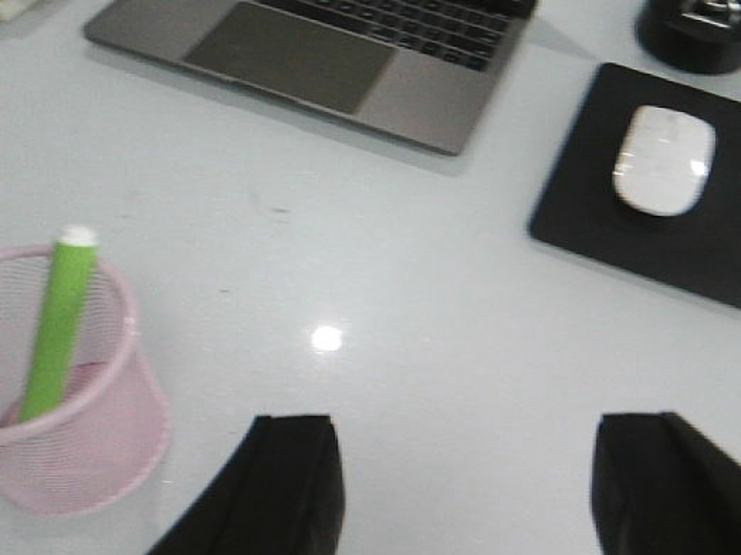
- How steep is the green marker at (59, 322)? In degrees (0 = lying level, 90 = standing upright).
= 59°
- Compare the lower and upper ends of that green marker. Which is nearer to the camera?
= upper
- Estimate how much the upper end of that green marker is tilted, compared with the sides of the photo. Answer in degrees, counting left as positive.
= -12
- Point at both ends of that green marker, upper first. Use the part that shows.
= (80, 226) and (37, 422)
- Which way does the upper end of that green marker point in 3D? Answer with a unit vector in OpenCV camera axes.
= [0.35, -0.82, -0.46]
